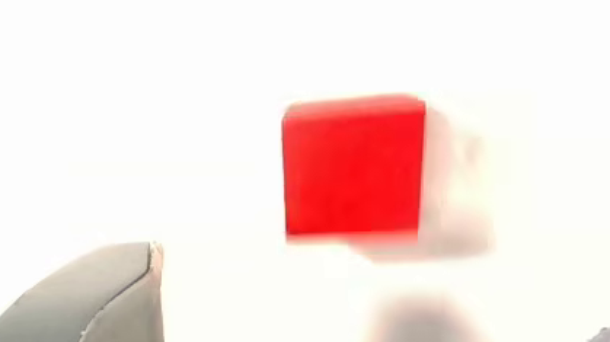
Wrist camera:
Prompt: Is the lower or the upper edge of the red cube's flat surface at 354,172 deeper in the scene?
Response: Lower

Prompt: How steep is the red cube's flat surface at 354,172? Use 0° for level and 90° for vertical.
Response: 2°

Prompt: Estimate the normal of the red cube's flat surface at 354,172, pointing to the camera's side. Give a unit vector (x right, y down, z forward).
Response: x=0.03, y=0.24, z=-0.97

